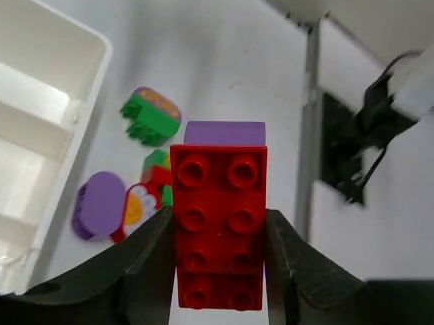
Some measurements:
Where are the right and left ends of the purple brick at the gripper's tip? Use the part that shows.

[265, 134] and [184, 133]

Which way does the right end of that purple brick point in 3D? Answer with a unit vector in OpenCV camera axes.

[0.99, 0.02, -0.16]

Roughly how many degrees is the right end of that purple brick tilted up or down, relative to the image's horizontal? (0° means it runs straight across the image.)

1 degree down

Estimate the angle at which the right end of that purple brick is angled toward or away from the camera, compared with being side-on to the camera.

8 degrees toward the camera

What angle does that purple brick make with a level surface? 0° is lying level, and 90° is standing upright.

42 degrees

